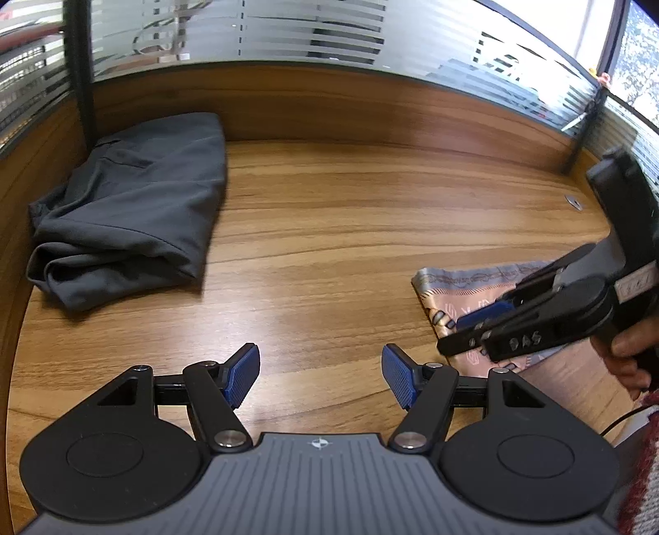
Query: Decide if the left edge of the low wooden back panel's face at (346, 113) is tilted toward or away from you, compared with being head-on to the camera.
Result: Toward me
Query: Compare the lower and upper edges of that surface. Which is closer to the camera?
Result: The upper edge
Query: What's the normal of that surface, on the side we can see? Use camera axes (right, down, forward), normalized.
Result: [0.30, 0.68, -0.67]
